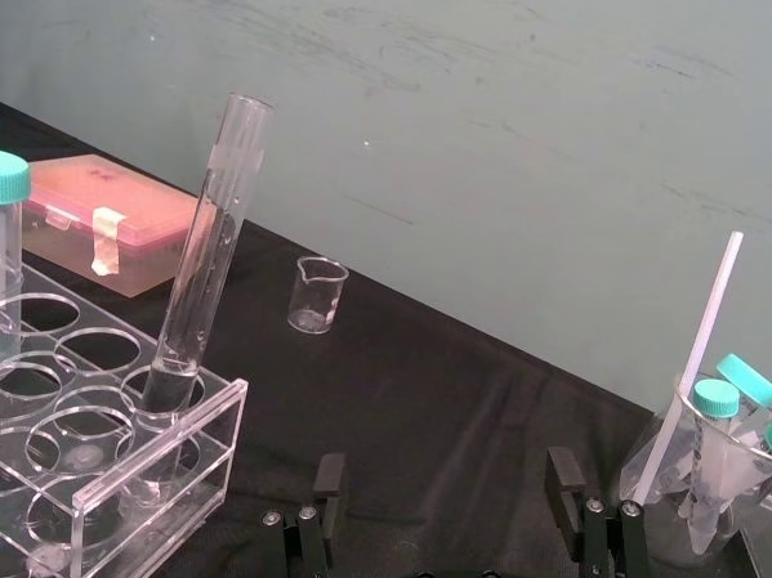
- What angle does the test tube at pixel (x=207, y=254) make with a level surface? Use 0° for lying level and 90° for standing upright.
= 73 deg
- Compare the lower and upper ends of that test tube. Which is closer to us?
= upper
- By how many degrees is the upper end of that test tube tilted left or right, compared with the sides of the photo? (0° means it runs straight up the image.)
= right by 16 deg
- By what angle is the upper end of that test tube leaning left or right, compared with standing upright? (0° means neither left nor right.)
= right by 7 deg
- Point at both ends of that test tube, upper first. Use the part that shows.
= (x=252, y=98) and (x=162, y=414)
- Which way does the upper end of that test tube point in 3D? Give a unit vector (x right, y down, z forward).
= [0.32, -0.93, -0.19]
